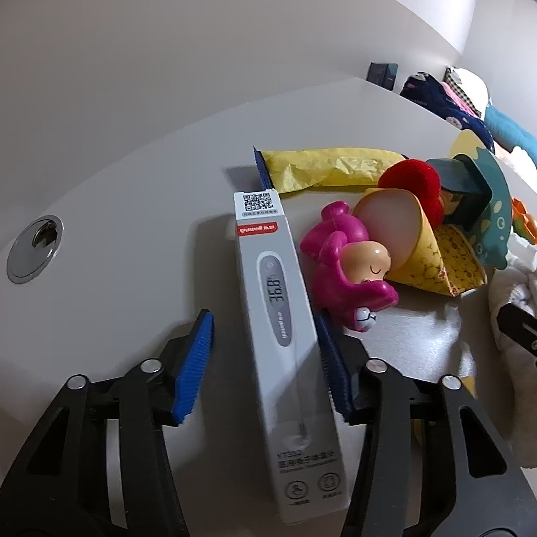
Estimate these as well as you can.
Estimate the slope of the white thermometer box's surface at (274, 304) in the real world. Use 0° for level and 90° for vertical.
6 degrees
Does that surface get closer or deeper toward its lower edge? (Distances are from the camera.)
closer
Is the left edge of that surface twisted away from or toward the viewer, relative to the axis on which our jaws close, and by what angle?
away by 3 degrees
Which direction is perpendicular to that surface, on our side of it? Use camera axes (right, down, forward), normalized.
(-0.03, -0.52, -0.85)
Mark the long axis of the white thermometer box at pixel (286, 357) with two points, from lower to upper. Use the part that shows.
(315, 520) and (255, 189)
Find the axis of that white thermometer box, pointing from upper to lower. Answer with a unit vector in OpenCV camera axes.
(0.15, 0.83, -0.54)
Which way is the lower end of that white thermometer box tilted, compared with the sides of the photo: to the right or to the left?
right
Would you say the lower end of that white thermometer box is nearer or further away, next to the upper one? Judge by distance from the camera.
nearer
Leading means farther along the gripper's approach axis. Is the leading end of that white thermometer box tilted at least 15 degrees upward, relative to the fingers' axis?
yes
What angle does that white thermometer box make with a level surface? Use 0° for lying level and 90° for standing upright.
2 degrees
